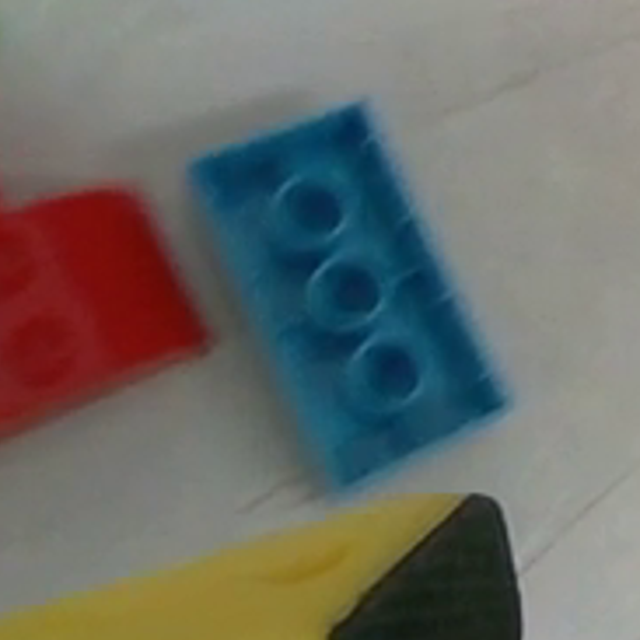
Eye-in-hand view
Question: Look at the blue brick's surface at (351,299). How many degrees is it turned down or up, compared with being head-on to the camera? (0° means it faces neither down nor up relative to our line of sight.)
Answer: up by 11°

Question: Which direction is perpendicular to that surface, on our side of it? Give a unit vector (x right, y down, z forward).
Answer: [-0.05, -0.17, -0.98]

